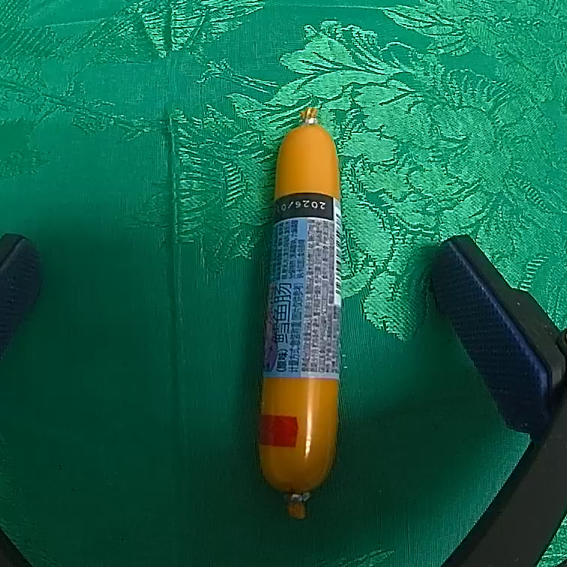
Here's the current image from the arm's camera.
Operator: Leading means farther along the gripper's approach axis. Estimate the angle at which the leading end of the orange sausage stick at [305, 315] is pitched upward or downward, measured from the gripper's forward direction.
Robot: up by 39°
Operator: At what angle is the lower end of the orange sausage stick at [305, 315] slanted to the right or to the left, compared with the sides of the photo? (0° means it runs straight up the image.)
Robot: left by 2°
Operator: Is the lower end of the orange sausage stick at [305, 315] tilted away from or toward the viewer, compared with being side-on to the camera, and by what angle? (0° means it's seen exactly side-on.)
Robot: toward by 13°
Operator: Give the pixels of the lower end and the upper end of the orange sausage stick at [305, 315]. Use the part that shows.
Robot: [292, 518] and [307, 107]
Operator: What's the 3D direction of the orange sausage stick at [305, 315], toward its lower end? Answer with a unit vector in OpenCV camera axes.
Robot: [-0.03, 0.97, -0.25]
